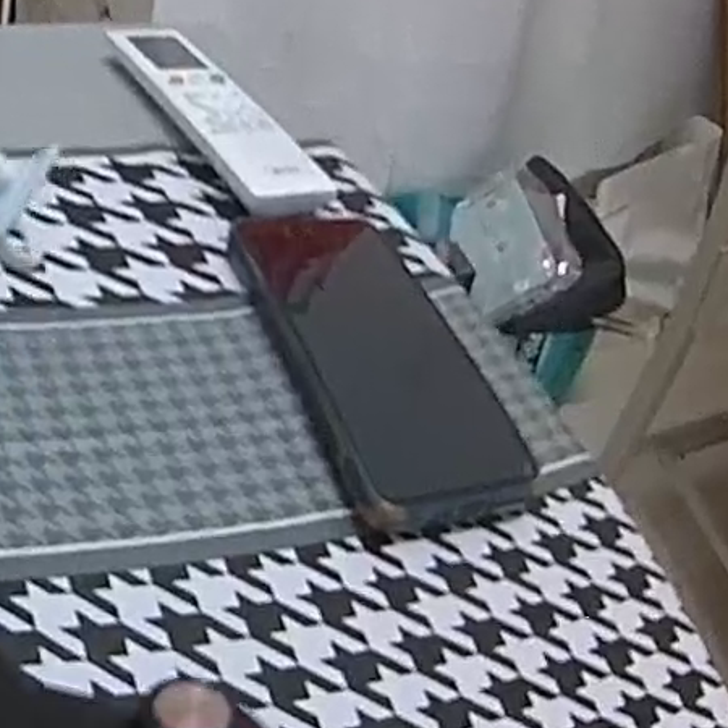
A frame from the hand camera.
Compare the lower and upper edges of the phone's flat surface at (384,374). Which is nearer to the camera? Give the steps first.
Normal (right, down, forward): (0.30, -0.76, -0.57)
Result: The lower edge
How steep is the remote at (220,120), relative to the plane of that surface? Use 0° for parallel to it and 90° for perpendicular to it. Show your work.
Ends: right (319,222); left (115,22)
Axis, left to right (right, down, forward): (0.54, 0.63, -0.55)
Other normal: (0.30, -0.76, -0.57)
Result: 0 deg
